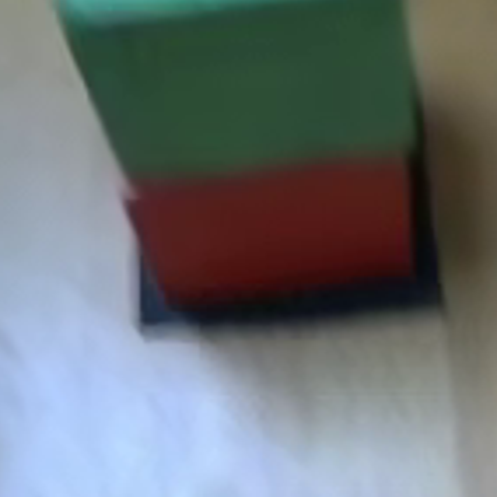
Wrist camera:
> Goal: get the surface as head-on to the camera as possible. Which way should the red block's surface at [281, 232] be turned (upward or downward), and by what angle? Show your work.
Normal (right, down, forward): [0.08, 0.86, -0.51]
Result: Turn it up by 59°
